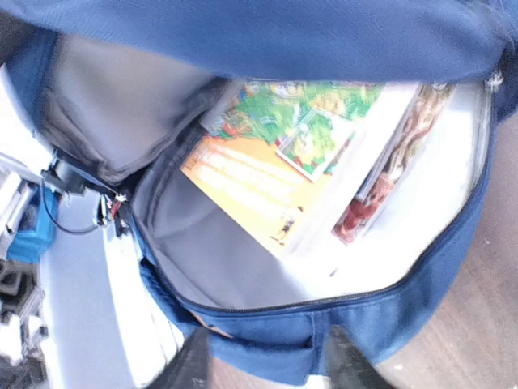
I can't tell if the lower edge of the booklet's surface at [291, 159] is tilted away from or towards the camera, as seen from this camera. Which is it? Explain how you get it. Normal (right, down, forward): [-0.54, -0.38, -0.75]
Result: Towards the camera.
